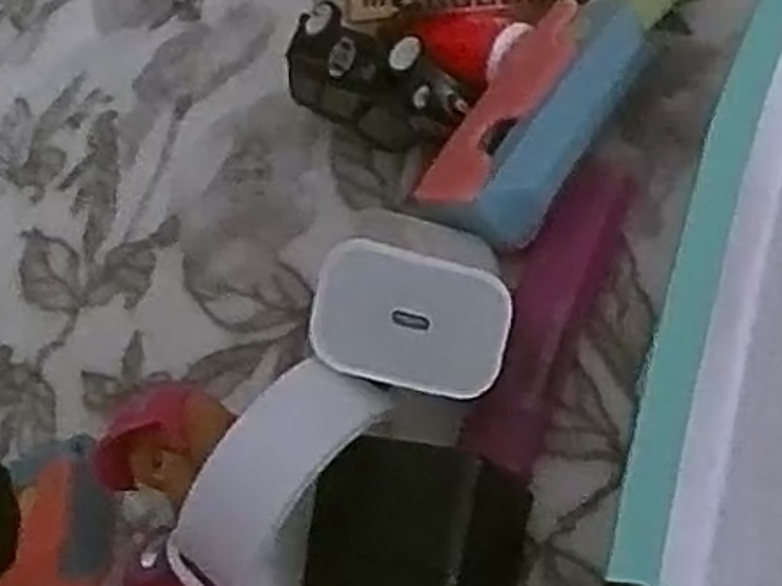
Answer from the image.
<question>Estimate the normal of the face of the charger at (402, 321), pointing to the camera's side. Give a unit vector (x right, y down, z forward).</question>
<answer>x=-0.11, y=0.17, z=-0.98</answer>
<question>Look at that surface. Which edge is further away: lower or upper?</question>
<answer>Lower</answer>
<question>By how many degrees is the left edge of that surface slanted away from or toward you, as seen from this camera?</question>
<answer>6° away</answer>
